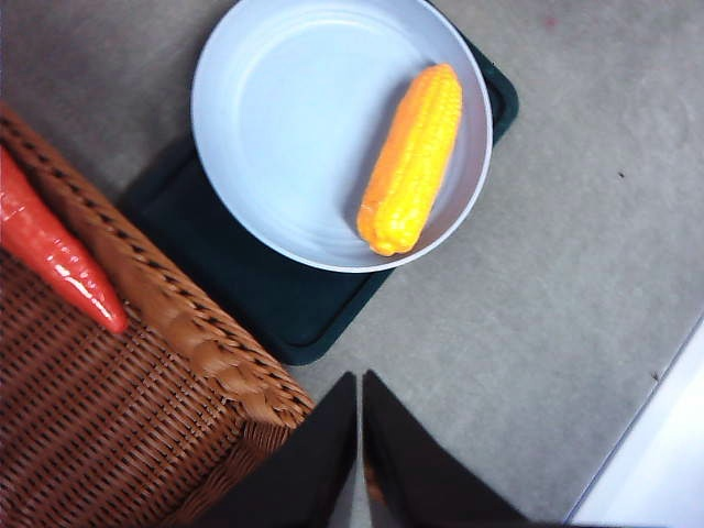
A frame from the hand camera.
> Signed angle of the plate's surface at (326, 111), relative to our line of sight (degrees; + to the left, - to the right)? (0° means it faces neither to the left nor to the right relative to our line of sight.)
-10
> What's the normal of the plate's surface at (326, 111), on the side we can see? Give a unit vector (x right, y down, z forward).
[0.21, -0.07, -0.98]
